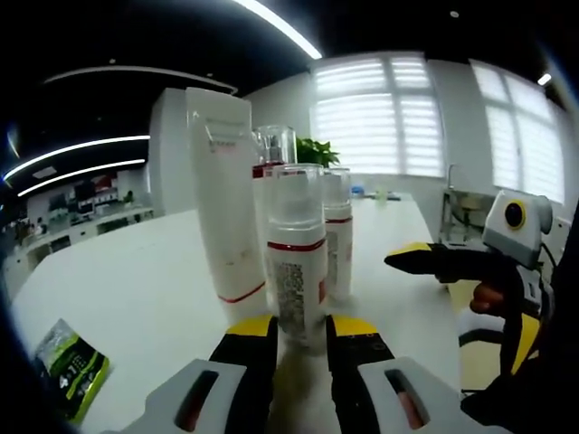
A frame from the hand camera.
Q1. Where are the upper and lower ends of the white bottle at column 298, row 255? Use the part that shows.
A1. column 295, row 164 and column 300, row 346

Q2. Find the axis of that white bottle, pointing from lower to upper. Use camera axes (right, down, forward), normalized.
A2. (-0.04, -0.98, -0.19)

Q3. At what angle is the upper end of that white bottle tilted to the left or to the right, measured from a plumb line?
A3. 1° to the right

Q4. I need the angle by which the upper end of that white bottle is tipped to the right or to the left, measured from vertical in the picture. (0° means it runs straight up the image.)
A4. 2° to the left

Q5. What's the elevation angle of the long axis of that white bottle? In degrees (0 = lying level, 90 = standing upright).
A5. 89°

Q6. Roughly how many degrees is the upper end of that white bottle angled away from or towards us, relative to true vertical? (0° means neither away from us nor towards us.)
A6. 0°

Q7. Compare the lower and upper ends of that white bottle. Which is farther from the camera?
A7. the lower end

